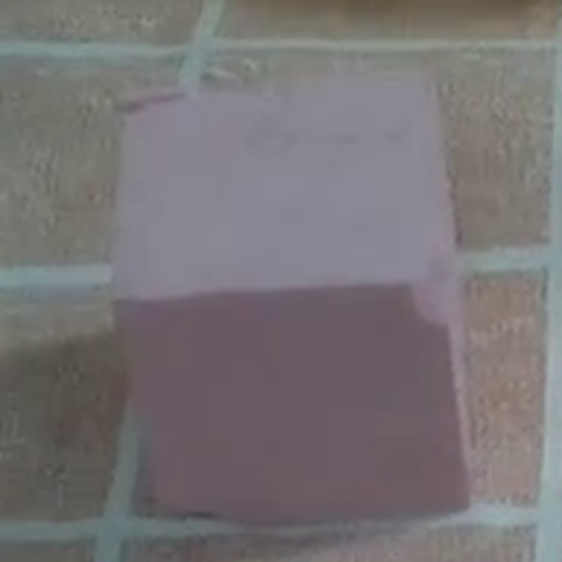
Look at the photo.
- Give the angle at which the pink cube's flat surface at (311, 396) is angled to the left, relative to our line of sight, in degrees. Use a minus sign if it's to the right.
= 4
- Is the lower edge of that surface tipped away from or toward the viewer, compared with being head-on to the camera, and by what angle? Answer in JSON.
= {"direction": "away", "degrees": 44}
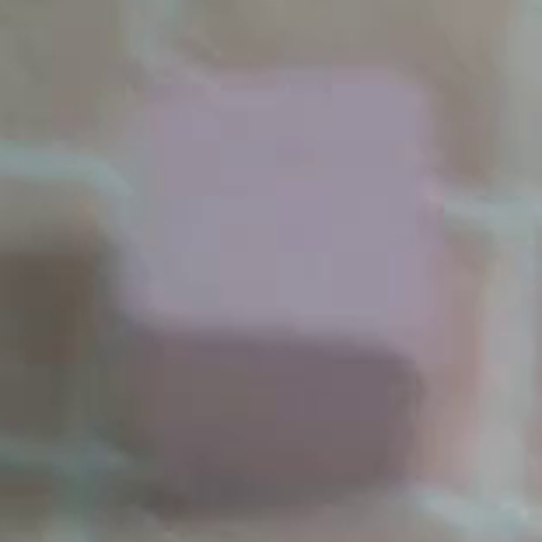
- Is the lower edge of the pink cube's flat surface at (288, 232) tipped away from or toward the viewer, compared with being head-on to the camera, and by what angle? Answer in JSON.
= {"direction": "toward", "degrees": 31}
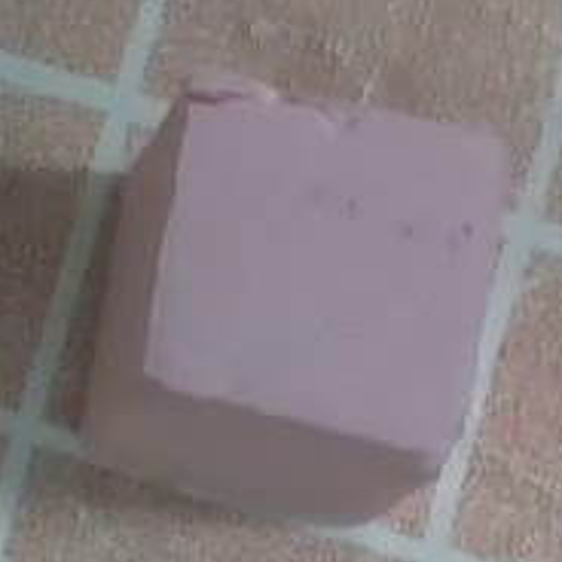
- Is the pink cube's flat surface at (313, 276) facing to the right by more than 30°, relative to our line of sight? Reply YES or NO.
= NO
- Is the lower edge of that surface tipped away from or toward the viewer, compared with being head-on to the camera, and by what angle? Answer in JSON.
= {"direction": "toward", "degrees": 18}
